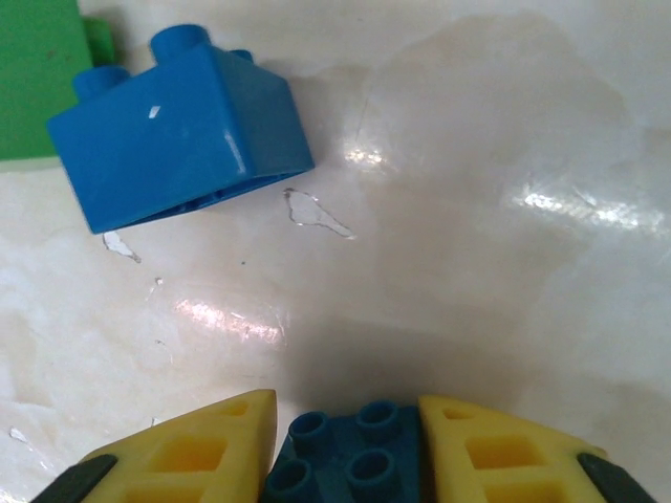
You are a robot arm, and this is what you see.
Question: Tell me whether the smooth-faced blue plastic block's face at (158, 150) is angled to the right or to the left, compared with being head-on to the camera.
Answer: left

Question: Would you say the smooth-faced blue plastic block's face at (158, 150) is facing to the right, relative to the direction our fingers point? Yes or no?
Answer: no

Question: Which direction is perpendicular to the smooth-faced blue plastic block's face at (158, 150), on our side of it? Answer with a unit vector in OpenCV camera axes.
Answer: (-0.22, 0.23, -0.95)

